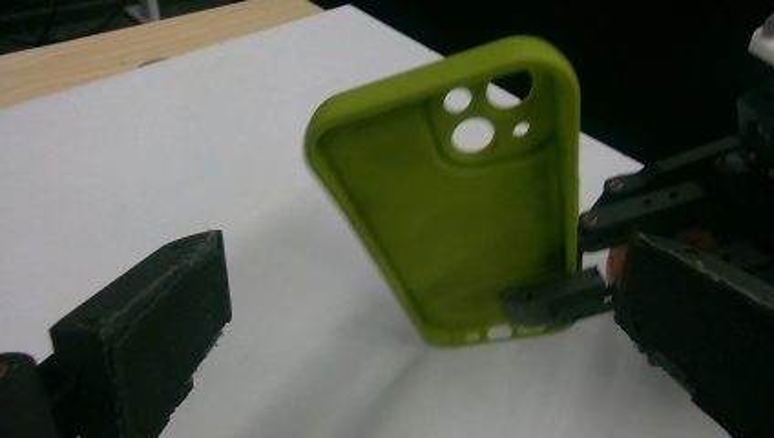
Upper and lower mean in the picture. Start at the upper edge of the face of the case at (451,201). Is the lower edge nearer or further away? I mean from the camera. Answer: further away
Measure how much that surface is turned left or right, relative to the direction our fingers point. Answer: right by 4°
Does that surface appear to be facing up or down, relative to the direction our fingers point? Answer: down
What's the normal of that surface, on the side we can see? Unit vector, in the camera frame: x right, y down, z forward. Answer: (0.06, 0.70, -0.72)
